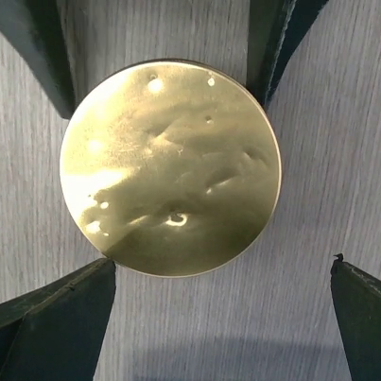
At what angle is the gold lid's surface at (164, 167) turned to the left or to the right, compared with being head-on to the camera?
4° left

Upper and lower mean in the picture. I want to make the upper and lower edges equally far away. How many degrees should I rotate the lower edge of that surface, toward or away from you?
turn it 8° toward me

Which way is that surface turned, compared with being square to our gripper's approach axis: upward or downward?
up

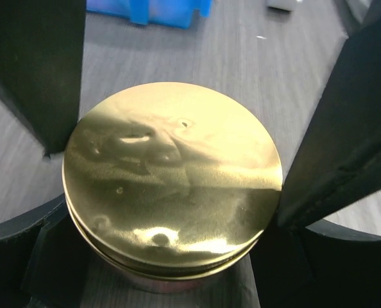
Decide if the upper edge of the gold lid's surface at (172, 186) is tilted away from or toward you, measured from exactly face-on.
away

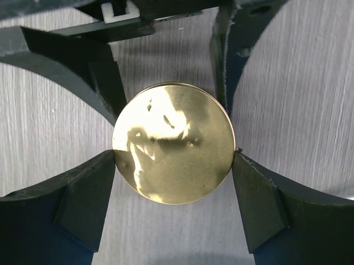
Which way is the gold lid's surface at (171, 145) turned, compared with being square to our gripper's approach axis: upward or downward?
up

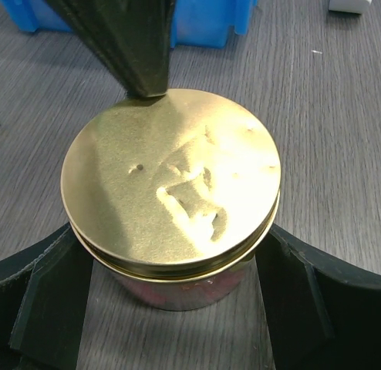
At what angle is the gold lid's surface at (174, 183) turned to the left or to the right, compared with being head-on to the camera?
6° left

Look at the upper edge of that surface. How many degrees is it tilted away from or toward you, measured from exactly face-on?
33° away

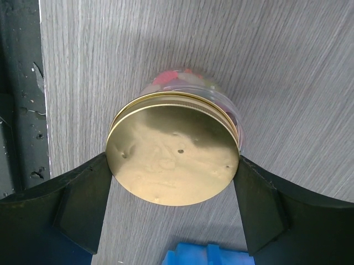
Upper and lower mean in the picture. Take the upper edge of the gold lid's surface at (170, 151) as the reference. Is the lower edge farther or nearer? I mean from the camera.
farther

